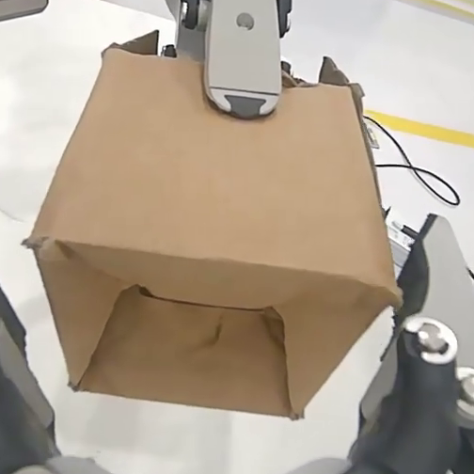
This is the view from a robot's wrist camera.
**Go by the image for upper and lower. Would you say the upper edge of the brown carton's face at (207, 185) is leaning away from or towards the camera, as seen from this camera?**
away

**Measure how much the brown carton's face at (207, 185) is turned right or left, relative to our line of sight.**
7 deg right

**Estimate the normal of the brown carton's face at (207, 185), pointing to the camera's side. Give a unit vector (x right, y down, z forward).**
(0.15, -0.57, -0.81)

